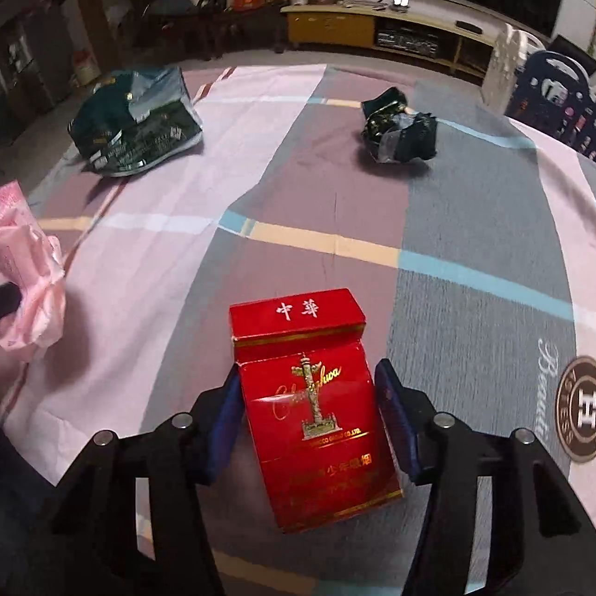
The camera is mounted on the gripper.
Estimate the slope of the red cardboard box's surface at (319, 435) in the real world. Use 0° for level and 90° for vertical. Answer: 11 degrees
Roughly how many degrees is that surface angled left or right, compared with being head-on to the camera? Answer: right by 11 degrees
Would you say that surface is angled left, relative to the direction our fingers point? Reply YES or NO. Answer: NO
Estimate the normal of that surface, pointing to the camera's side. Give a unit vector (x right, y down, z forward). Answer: [0.11, -0.41, -0.90]
